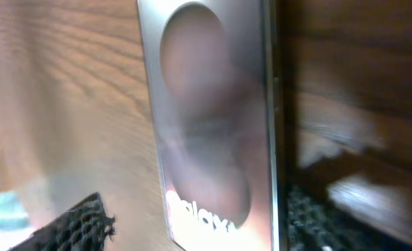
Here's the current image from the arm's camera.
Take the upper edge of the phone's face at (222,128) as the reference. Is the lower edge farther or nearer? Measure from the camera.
Farther
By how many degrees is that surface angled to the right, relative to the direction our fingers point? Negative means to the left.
-43
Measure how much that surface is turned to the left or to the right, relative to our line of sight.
Left by 36 deg
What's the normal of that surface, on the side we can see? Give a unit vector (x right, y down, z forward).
x=-0.62, y=0.24, z=-0.75
